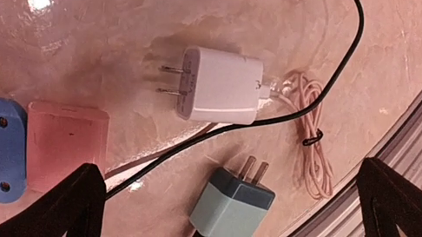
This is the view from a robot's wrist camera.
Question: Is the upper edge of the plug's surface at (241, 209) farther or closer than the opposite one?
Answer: Closer

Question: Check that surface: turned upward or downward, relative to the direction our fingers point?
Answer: Up

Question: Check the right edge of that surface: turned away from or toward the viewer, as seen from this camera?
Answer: Away

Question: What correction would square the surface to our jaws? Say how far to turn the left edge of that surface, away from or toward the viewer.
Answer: Turn it away from the viewer by 27 degrees

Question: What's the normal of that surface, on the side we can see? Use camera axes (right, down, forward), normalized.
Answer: [0.40, 0.25, -0.88]

